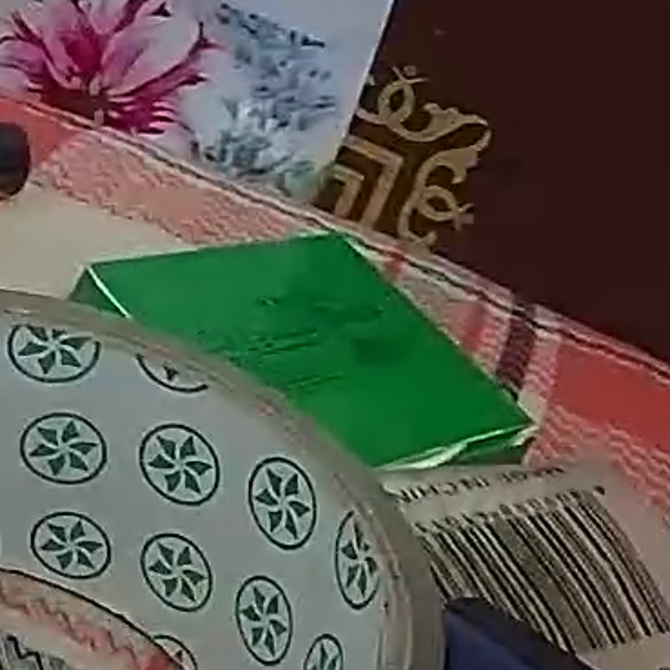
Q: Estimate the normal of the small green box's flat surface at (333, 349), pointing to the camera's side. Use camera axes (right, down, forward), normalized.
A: (0.33, -0.79, -0.52)
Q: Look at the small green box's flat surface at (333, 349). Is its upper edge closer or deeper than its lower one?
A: deeper
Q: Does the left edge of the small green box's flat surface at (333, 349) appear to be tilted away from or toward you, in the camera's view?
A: toward me
